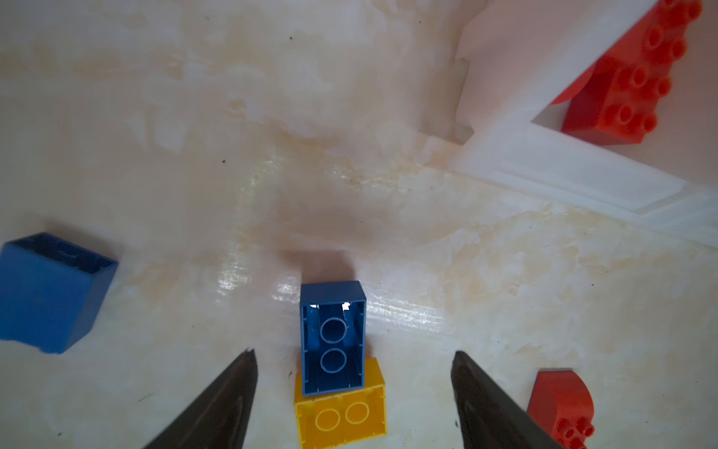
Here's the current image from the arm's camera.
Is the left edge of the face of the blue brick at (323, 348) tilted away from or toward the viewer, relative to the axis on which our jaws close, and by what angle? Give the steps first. Normal (right, down, forward): (0.23, 0.18, -0.96)
Line between the fingertips: (1.00, 0.00, 0.03)
Result: Toward the viewer by 12°.
